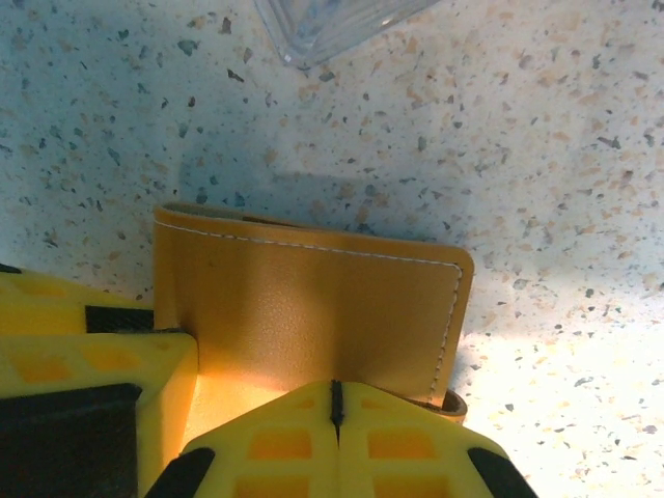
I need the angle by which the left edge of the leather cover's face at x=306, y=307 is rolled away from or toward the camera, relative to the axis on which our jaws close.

5° away from the camera.

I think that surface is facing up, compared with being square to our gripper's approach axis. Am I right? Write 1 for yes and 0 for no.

1

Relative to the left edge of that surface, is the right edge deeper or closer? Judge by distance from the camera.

Closer.

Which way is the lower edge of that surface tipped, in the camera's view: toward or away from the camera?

Away from the camera.

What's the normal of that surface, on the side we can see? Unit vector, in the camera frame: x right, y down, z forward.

[-0.10, 0.29, -0.95]

